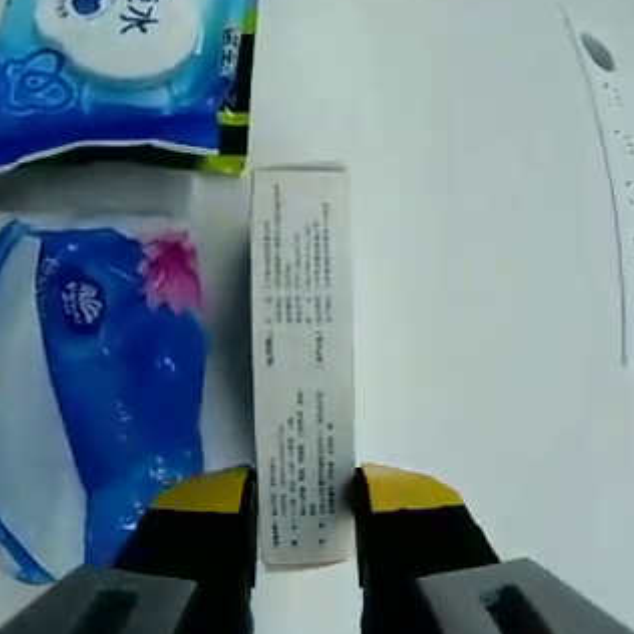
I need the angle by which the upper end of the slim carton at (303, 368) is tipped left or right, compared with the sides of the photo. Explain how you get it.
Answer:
Ends: upper (303, 163); lower (303, 571)
Result: 0°
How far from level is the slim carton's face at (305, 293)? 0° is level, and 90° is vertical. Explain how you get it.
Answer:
Normal (right, down, forward): (0.13, 0.00, -0.99)
Up: (0.24, -0.02, -0.97)
Result: 7°
